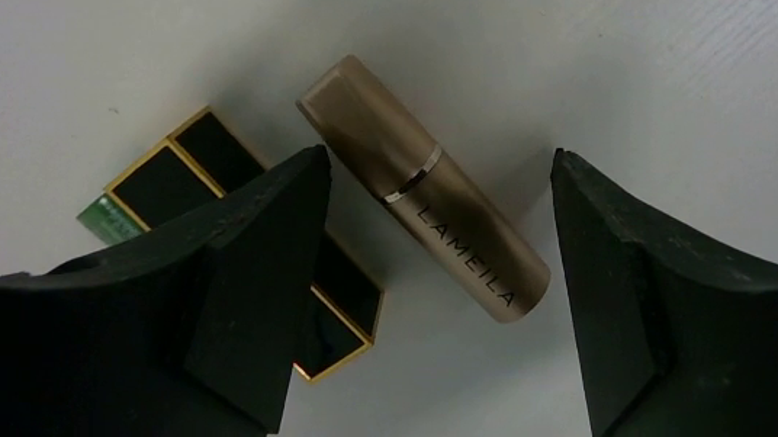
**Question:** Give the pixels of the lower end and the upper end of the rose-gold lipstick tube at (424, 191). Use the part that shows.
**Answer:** (532, 309) and (320, 78)

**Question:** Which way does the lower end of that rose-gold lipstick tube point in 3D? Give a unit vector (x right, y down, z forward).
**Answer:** x=0.67, y=0.69, z=0.28

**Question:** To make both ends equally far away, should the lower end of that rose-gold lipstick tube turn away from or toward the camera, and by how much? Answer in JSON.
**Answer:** {"turn": "toward", "degrees": 18}

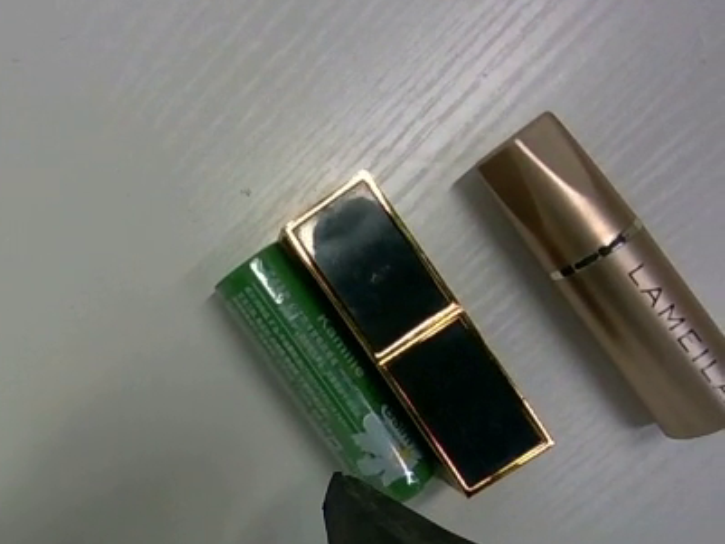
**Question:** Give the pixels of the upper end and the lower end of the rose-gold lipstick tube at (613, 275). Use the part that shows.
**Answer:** (516, 132) and (717, 429)

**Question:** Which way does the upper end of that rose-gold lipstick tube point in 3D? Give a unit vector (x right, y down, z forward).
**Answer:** x=-0.56, y=-0.83, z=-0.04

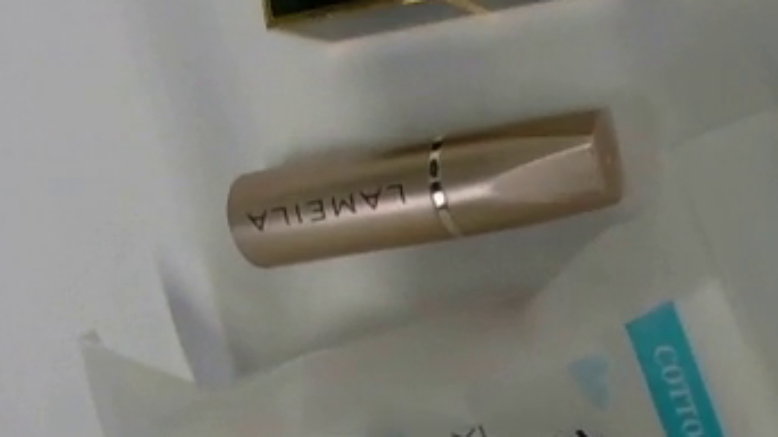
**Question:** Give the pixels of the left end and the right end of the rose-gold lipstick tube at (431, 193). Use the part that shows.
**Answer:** (233, 237) and (618, 152)

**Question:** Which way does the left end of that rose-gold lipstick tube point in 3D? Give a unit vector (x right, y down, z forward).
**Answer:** x=-0.86, y=0.20, z=0.46

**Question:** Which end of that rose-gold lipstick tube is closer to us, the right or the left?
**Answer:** the right end

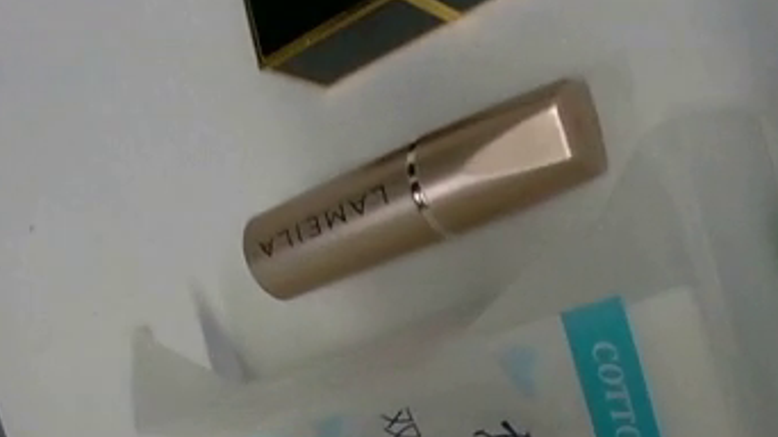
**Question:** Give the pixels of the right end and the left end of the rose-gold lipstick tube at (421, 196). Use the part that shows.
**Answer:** (599, 123) and (249, 267)

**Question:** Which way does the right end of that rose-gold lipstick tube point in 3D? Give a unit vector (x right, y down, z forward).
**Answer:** x=0.80, y=-0.32, z=-0.51

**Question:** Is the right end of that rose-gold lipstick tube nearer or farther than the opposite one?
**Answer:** nearer

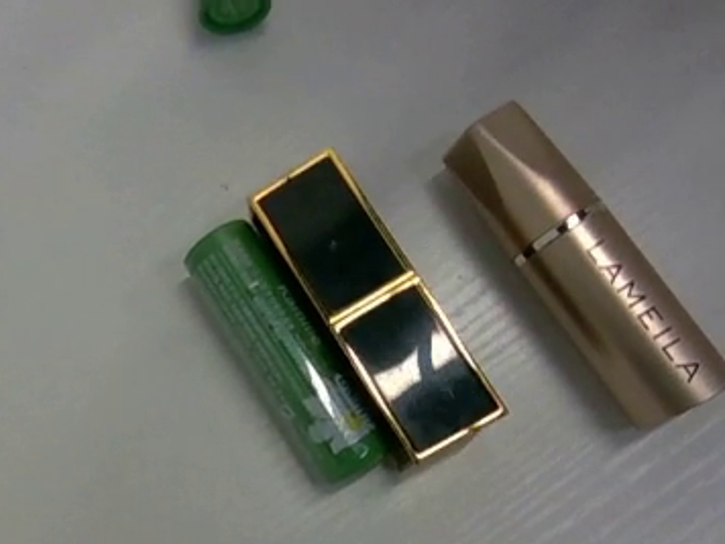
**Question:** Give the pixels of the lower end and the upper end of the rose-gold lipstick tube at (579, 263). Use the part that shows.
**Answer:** (689, 409) and (475, 124)

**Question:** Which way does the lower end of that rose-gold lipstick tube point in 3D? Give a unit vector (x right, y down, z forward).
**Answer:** x=0.56, y=0.80, z=-0.19

